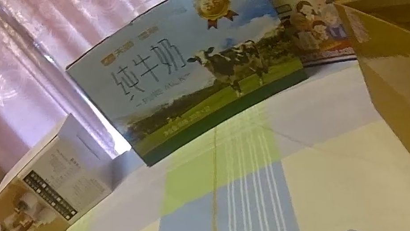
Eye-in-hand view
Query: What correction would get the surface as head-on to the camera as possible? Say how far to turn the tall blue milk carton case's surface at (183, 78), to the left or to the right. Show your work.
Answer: Normal (right, down, forward): x=0.15, y=0.29, z=-0.95
Result: turn it left by 5°
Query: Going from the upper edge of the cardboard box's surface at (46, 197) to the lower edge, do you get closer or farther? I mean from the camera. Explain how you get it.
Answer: Normal (right, down, forward): x=0.21, y=0.26, z=-0.94
Result: farther
